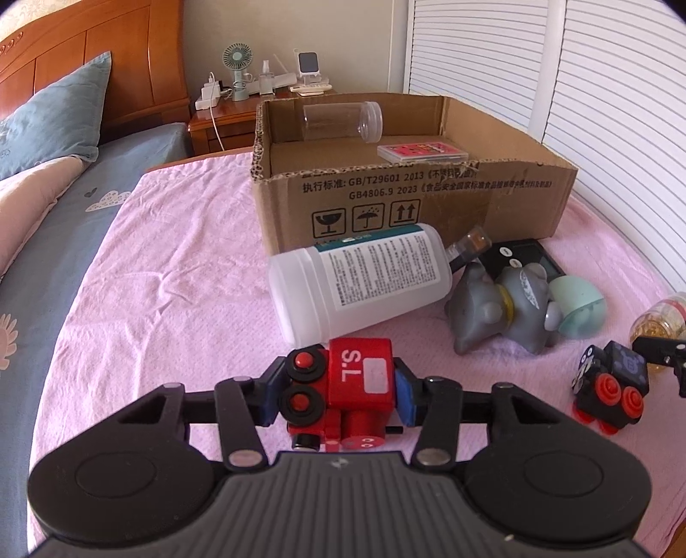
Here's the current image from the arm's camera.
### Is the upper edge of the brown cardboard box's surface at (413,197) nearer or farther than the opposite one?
nearer

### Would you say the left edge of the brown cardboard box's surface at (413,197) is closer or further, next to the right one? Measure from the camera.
closer

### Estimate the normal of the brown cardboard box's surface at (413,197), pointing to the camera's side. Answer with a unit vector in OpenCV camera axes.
(0.24, 0.68, -0.70)

